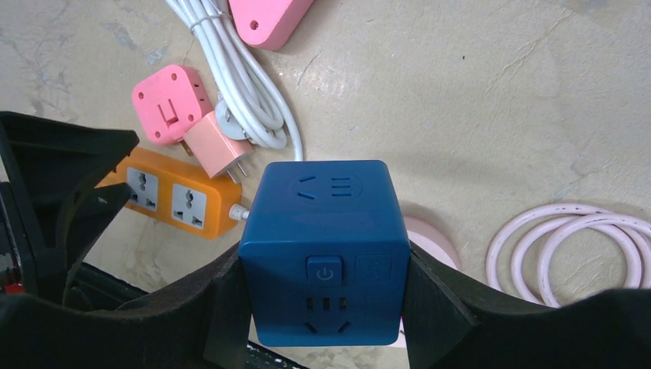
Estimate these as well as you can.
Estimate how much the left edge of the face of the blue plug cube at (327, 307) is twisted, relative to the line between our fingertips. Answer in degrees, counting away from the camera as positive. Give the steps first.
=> Normal (right, down, forward): [-0.02, 0.44, -0.90]
Line between the fingertips: [1.00, 0.00, -0.02]
Result: 0
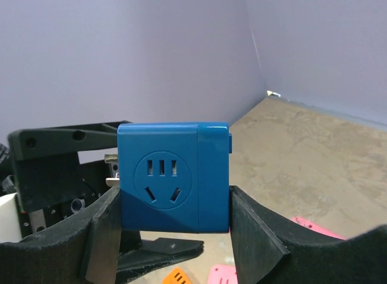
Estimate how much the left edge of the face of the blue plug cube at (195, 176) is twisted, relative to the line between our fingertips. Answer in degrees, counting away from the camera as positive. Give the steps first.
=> Normal (right, down, forward): [-0.06, 0.00, -1.00]
Line between the fingertips: [1.00, 0.00, 0.05]
Result: 6
